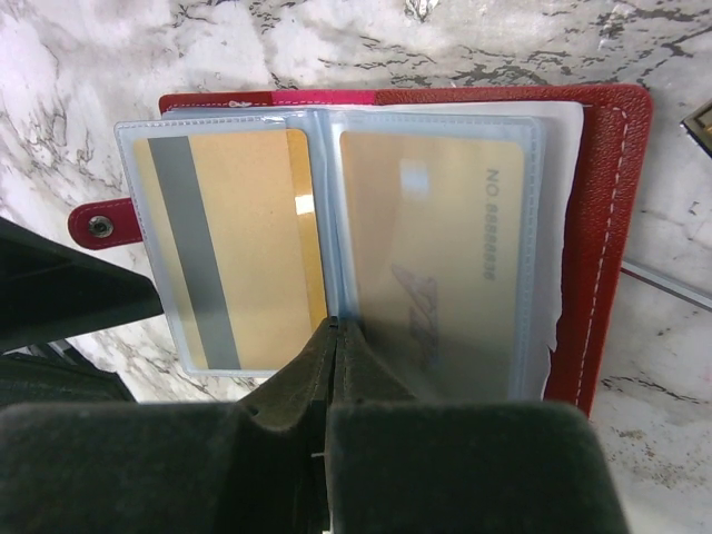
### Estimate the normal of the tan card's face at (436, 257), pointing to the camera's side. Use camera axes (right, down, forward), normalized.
(-0.66, 0.36, -0.66)

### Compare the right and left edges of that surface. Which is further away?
The left edge

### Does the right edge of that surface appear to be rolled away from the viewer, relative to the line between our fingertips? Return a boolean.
False

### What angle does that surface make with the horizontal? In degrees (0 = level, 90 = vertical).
4 deg

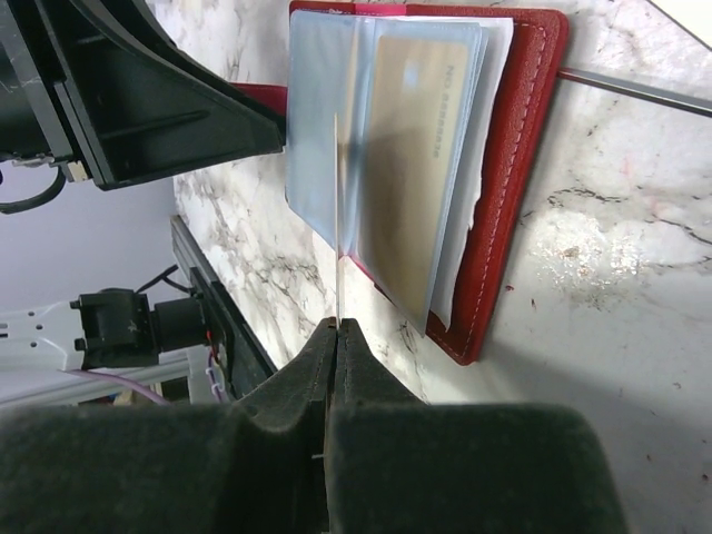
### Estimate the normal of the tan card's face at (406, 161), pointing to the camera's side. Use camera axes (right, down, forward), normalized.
(-0.89, 0.14, -0.43)

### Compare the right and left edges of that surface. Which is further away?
The left edge

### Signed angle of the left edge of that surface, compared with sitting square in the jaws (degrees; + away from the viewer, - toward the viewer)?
62

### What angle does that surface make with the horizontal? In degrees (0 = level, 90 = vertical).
3 deg

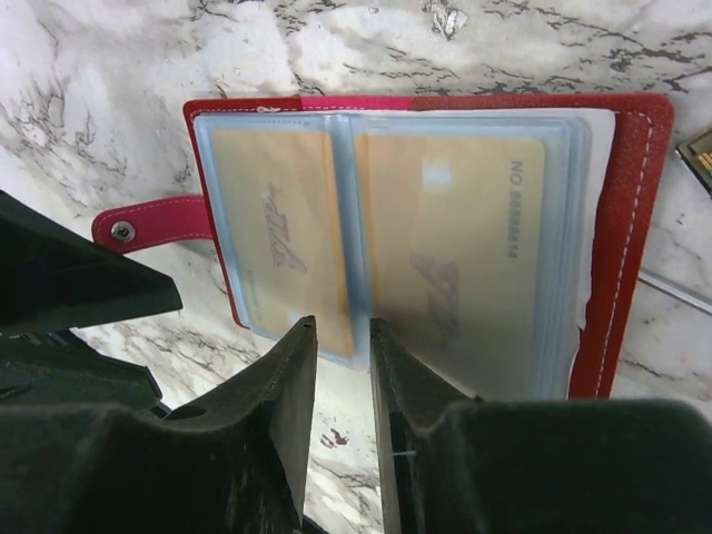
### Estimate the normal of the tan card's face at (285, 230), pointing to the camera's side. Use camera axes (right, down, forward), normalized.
(-0.54, 0.40, -0.74)

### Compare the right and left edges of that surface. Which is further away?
The left edge

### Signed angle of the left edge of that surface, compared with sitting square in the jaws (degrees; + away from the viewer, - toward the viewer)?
32

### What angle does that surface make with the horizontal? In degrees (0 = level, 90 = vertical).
2 deg

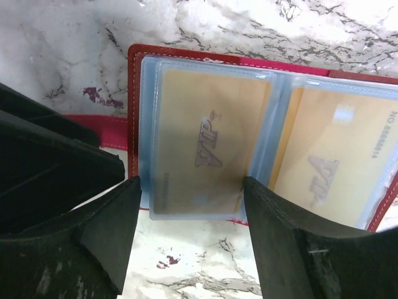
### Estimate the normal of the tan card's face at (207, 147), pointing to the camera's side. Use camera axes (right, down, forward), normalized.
(-0.01, 0.45, -0.89)

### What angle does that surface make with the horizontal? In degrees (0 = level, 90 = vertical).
8 deg

